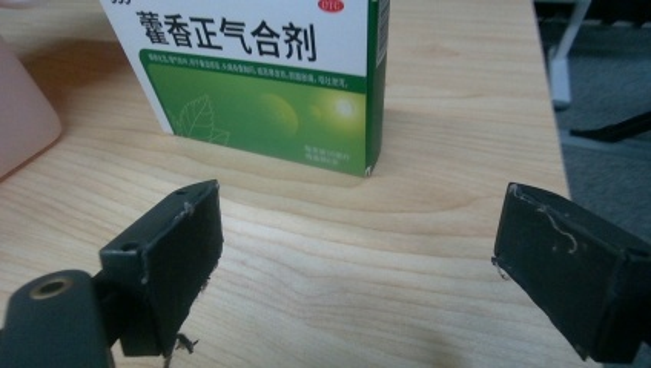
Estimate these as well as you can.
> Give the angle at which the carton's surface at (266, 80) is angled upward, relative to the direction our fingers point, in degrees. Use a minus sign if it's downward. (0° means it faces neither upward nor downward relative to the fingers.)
-28
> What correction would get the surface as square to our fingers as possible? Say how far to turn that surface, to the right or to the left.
turn it right by 25 degrees
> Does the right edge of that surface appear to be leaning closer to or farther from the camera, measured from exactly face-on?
closer
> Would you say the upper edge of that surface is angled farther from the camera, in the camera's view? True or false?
false
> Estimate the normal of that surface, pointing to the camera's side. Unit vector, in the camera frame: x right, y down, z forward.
[-0.38, 0.66, -0.65]
